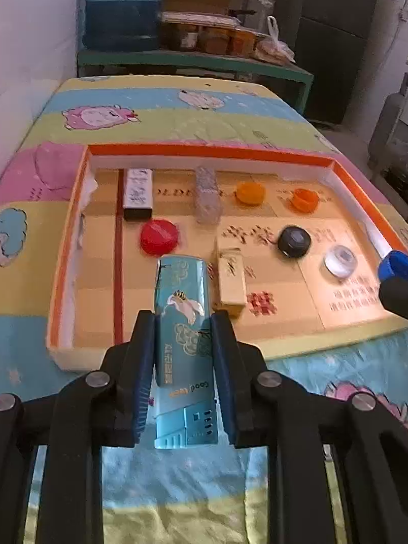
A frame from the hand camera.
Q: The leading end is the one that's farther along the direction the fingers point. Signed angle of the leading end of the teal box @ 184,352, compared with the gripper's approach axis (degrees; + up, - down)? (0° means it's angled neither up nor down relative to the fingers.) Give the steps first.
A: Ends: upper 179,255; lower 189,448
Axis, lower to upper (right, down, forward): [-0.08, -0.86, 0.51]
Fingers: [-0.07, -0.36, 0.93]
Result: 38
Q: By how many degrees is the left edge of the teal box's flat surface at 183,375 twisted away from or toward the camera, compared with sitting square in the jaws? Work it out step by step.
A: Normal (right, down, forward): [0.11, -0.50, -0.86]
Line between the fingertips: [1.00, 0.00, 0.08]
Result: 3° toward
